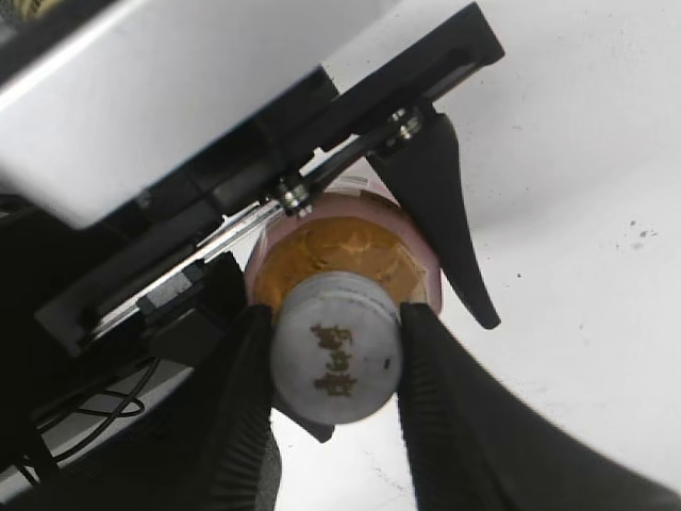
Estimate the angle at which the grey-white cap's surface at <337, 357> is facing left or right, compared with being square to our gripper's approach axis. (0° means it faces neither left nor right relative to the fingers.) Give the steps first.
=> Normal (right, down, forward): (-0.03, 0.18, -0.98)
Fingers: (-0.02, -0.45, 0.89)
Result: Left by 3°
